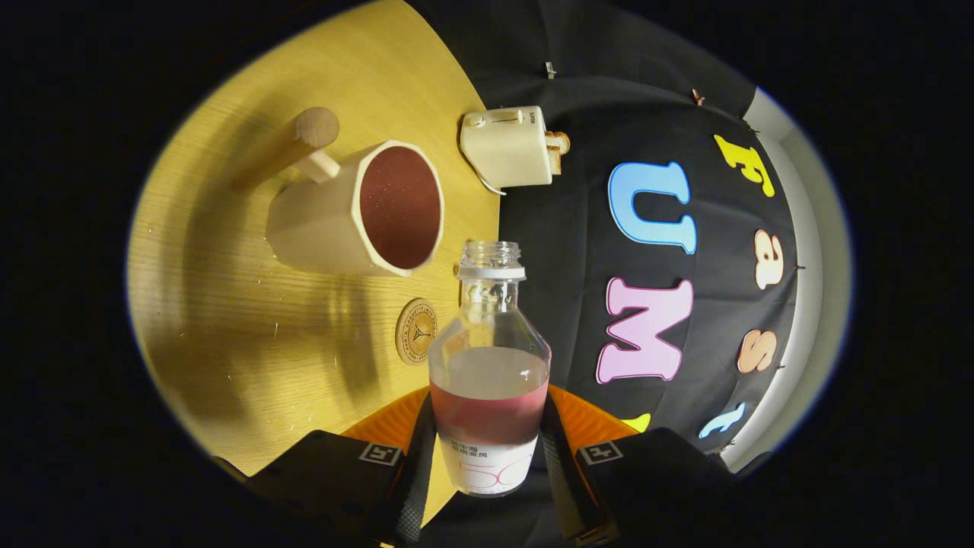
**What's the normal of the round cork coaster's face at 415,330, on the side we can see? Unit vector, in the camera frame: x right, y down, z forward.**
(0.91, -0.09, -0.39)

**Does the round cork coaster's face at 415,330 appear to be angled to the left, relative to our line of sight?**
No

